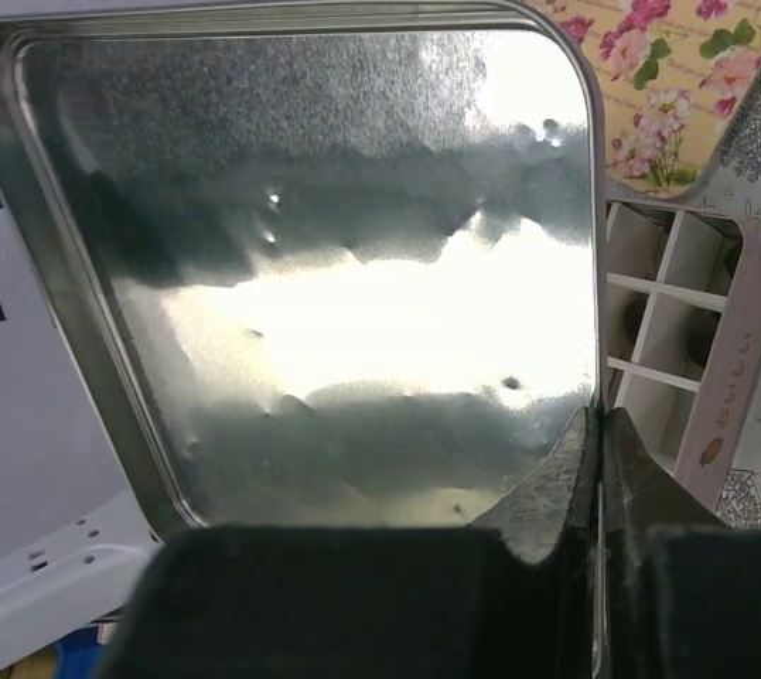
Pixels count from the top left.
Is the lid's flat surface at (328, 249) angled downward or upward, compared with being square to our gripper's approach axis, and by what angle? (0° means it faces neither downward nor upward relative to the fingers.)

28° up

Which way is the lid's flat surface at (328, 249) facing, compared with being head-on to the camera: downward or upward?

down

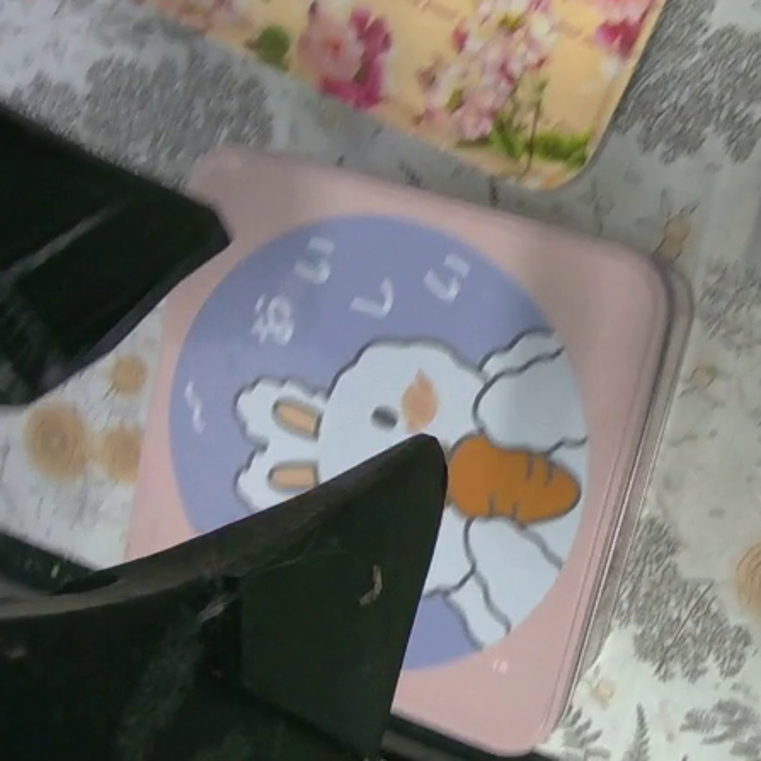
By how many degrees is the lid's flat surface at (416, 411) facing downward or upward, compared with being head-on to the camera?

8° down

